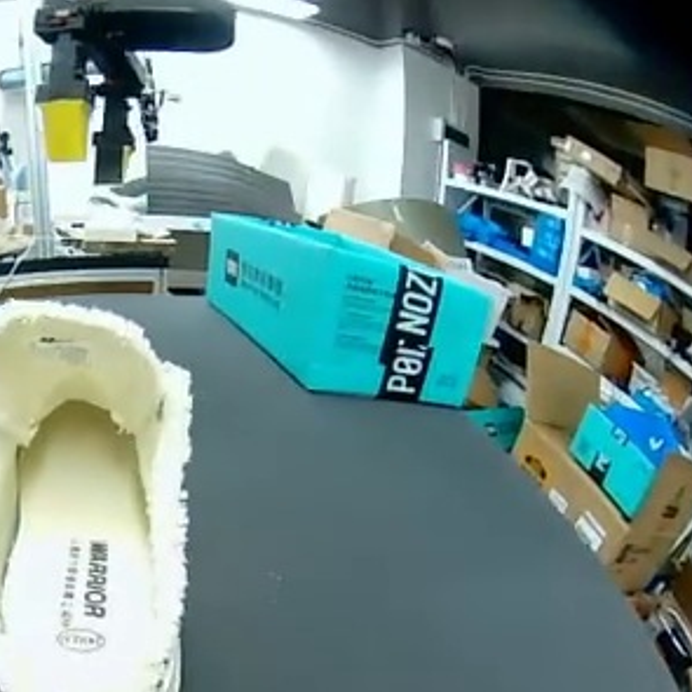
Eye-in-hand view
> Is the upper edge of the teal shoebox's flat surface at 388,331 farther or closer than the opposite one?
closer
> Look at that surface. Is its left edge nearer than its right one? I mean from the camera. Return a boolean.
true
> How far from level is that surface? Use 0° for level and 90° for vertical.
89 degrees
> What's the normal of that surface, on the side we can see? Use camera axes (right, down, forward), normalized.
(0.48, 0.36, -0.80)
